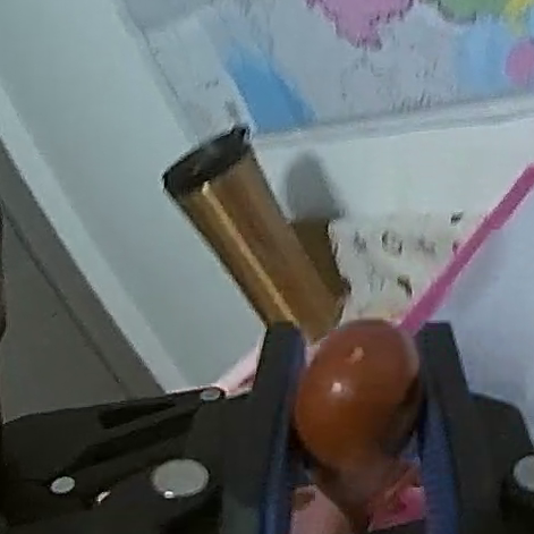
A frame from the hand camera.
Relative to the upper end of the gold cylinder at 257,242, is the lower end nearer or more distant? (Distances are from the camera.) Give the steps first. Ends: lower 322,337; upper 195,146
Axis, upper to lower (right, down, forward): [0.51, 0.75, 0.43]
Result: More distant
